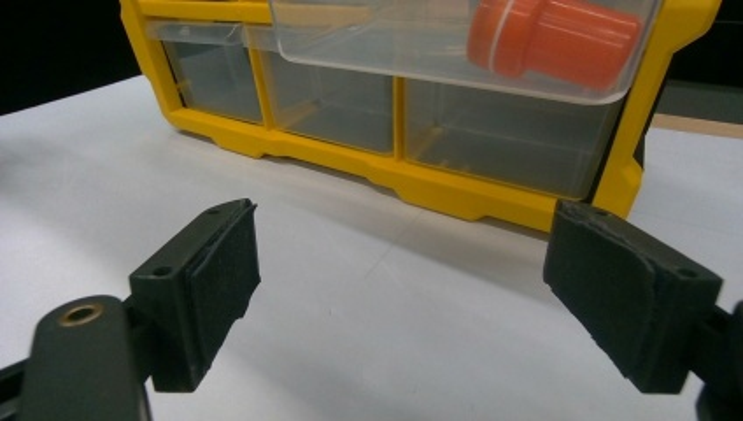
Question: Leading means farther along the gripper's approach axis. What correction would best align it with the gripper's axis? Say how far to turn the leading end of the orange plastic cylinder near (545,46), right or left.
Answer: turn it 65° right

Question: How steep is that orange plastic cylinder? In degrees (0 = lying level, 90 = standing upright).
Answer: 3°

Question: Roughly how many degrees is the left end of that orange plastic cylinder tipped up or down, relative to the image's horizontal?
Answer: 6° up

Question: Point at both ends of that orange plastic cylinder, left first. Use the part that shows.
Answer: (469,37) and (632,55)

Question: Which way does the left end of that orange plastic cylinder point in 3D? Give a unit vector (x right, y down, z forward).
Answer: [-0.90, -0.26, 0.35]

